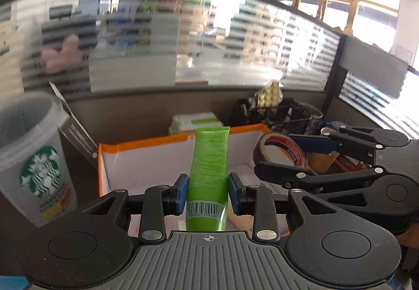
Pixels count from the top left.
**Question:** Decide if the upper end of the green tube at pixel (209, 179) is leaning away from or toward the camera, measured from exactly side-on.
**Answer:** away from the camera

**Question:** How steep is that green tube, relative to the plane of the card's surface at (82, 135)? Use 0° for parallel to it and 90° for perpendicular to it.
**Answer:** 25 degrees

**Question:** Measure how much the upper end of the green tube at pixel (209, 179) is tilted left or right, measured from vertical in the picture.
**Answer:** 4 degrees right

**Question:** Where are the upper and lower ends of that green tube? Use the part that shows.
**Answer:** (213, 125) and (205, 232)

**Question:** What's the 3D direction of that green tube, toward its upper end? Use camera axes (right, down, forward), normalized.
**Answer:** [0.06, -0.72, 0.69]

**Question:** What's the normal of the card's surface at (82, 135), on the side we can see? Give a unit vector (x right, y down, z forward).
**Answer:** [0.88, 0.38, -0.30]

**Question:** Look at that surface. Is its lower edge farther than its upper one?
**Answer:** yes

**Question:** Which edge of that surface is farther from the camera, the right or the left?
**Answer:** the right edge

